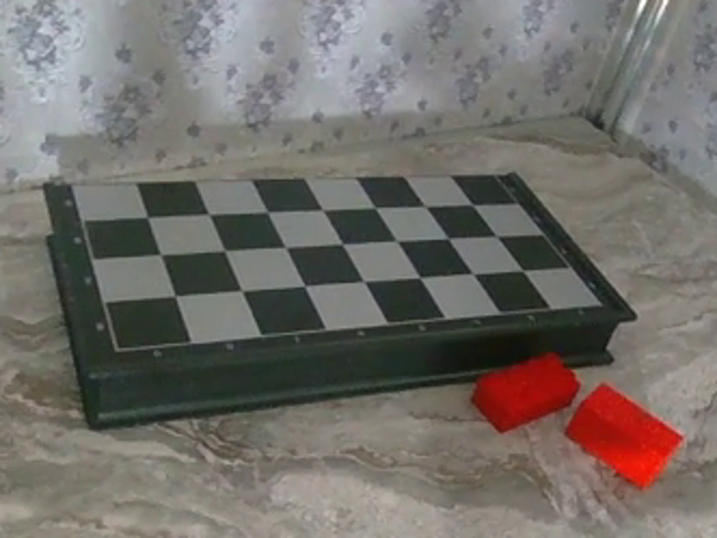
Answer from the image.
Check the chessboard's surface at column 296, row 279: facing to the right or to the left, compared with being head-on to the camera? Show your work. Normal (right, down, forward): [0.20, -0.79, -0.57]
Result: To the right
